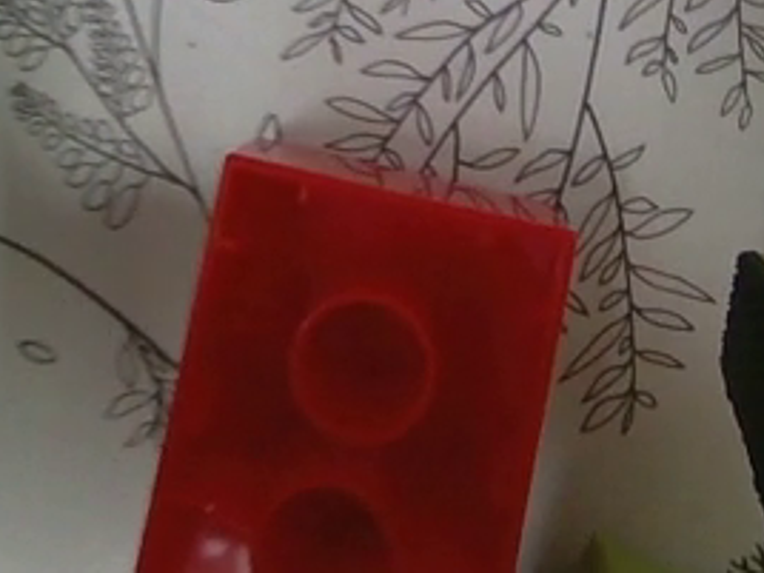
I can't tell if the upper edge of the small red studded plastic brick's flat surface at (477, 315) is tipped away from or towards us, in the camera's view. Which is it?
towards
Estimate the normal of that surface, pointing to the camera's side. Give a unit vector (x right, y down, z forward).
[-0.06, 0.33, -0.94]
